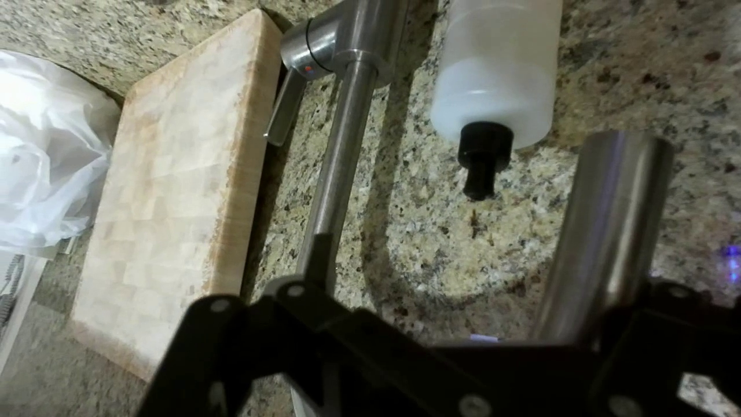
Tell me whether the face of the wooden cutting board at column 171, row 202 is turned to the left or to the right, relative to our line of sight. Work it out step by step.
Normal (right, down, forward): (-0.66, -0.23, -0.72)
Result: To the left
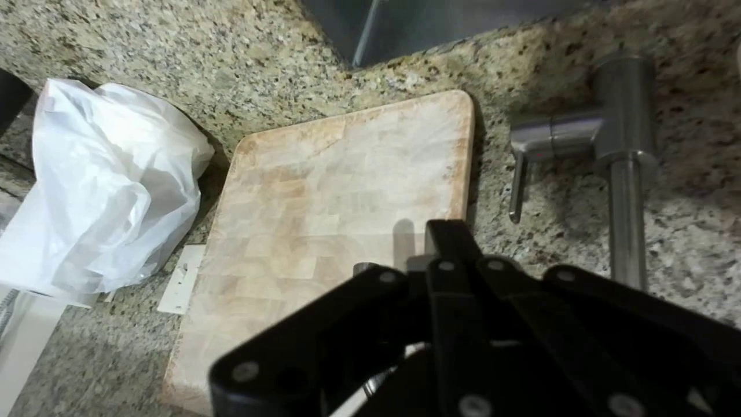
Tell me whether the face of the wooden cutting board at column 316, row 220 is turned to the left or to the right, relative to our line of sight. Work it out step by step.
Normal (right, down, forward): (-0.53, -0.38, -0.76)
Result: To the left
